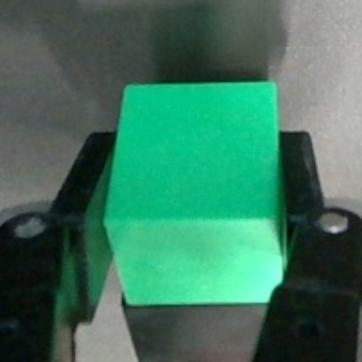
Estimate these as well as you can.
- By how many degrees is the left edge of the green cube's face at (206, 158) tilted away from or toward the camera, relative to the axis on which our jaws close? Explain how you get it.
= Normal (right, down, forward): [-0.04, -0.58, -0.81]
Line between the fingertips: [1.00, 0.00, -0.10]
Result: Toward the camera by 2 deg.
